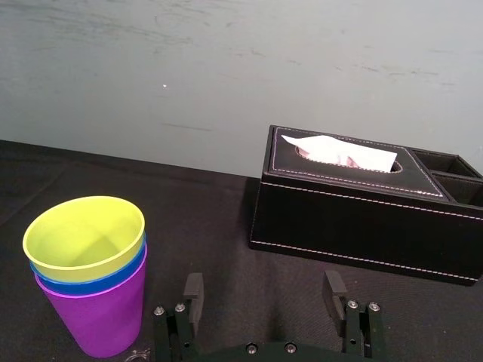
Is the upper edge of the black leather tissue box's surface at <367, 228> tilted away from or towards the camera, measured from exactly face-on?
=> towards
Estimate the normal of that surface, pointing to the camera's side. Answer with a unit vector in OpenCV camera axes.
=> [-0.13, 0.52, -0.84]
